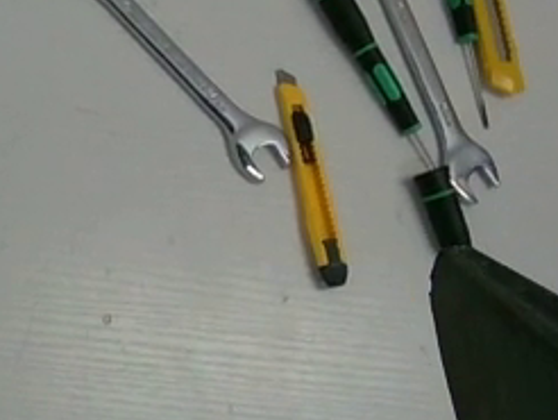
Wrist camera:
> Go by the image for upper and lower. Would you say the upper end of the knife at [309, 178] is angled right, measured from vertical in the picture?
No
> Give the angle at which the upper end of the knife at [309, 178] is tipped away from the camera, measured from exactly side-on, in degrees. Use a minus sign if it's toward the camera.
12
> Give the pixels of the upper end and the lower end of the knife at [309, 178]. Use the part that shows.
[284, 70] and [333, 287]
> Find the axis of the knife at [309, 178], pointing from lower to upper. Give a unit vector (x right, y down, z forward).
x=-0.21, y=-0.96, z=0.18
